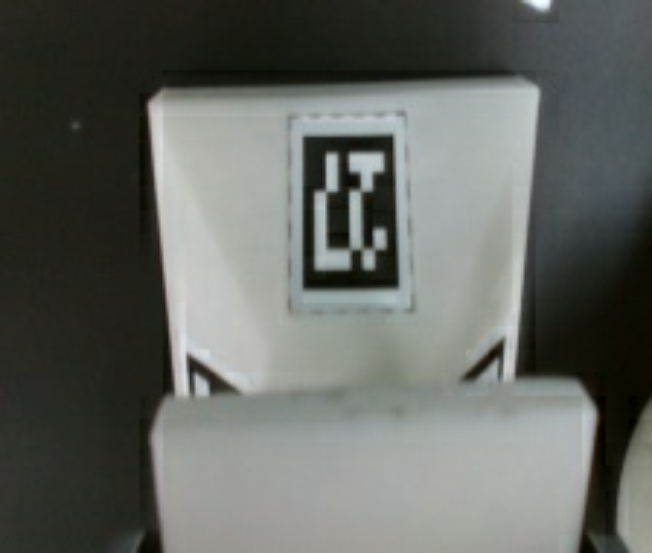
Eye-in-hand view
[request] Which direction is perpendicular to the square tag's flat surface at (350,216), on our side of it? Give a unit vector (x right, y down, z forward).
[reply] (-0.02, -0.13, -0.99)
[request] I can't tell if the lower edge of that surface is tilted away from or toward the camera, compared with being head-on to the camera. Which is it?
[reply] Toward the camera.
